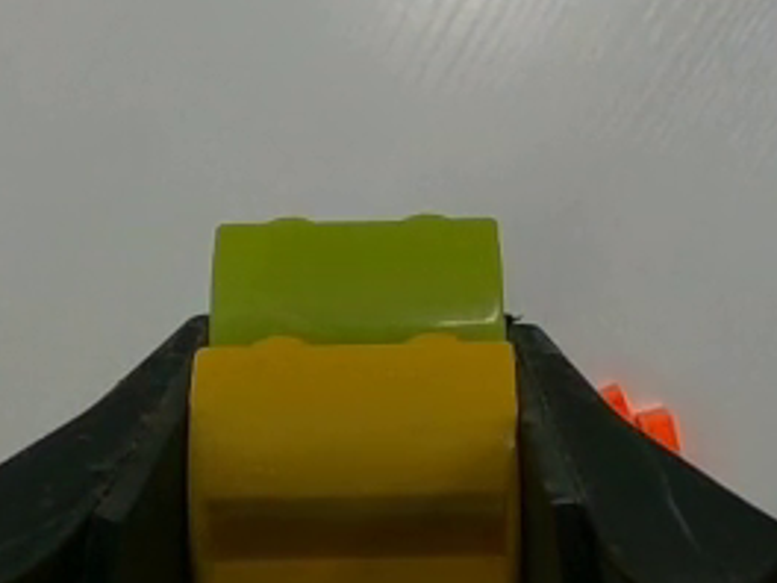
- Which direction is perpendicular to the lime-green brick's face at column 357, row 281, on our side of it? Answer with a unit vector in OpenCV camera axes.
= [-0.01, -0.47, -0.88]
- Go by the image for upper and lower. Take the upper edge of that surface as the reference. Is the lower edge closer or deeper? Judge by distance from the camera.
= closer
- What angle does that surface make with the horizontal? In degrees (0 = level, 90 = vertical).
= 37°
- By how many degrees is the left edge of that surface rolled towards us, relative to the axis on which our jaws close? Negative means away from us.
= 1
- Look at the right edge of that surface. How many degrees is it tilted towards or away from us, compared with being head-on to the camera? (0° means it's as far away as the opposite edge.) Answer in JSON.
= {"direction": "towards", "degrees": 2}
